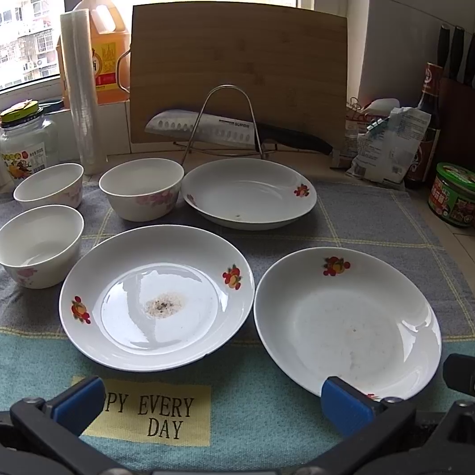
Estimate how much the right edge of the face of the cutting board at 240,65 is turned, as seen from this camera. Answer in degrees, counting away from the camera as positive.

5

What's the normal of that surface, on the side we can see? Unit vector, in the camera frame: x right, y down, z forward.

[0.07, 0.30, -0.95]

